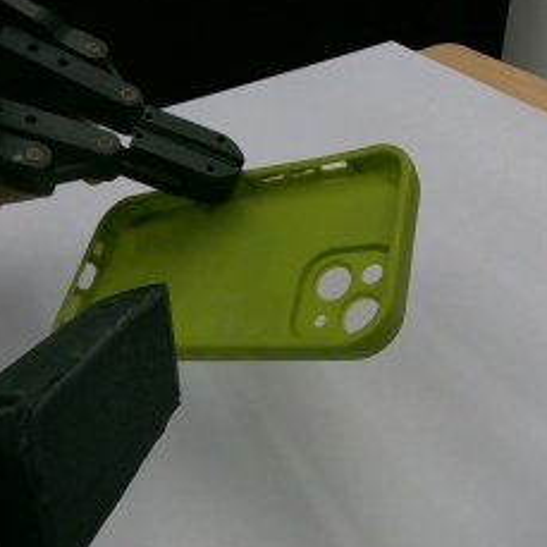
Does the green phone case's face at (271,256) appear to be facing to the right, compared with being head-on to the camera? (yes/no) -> No
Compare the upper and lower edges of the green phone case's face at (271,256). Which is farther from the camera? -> The upper edge
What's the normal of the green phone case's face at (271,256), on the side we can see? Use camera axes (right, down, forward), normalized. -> x=-0.55, y=-0.46, z=-0.70
